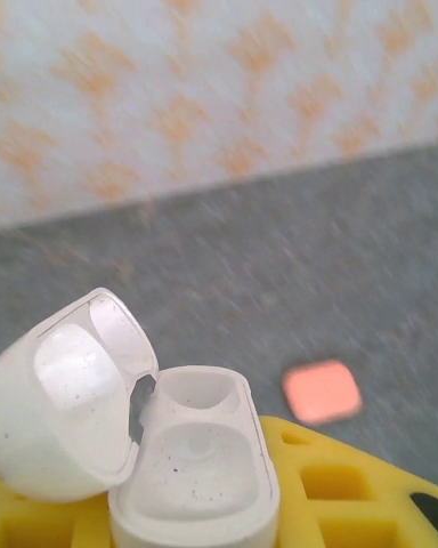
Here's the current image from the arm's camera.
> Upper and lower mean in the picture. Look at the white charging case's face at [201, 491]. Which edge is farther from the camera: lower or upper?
upper
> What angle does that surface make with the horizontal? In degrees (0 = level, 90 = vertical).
35°
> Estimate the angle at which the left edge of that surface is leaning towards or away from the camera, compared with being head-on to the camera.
5° away
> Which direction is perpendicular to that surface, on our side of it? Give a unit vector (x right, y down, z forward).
x=-0.06, y=-0.91, z=-0.40
